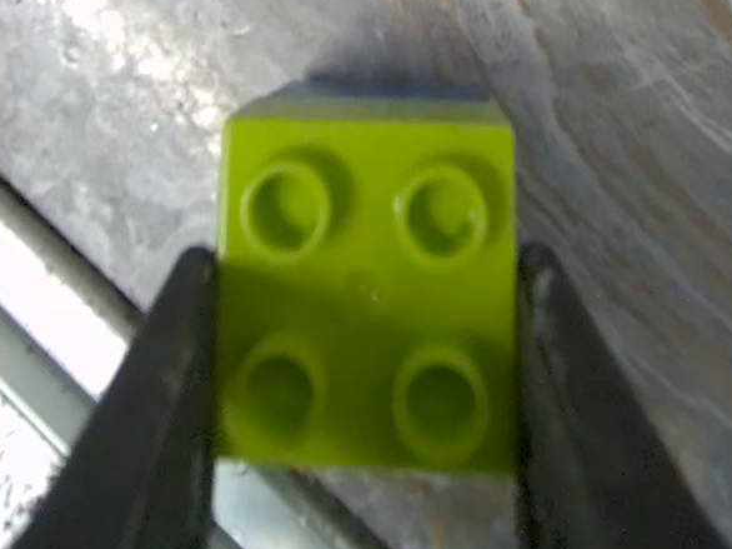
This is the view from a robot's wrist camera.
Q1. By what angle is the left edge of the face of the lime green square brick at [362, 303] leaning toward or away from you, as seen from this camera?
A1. 4° away from me

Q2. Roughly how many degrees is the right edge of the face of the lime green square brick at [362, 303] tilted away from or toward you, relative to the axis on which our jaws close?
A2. 3° toward me

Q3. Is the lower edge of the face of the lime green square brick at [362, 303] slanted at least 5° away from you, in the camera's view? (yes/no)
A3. yes

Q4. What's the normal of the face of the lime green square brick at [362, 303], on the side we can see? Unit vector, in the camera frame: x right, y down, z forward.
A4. [-0.06, 0.28, -0.96]

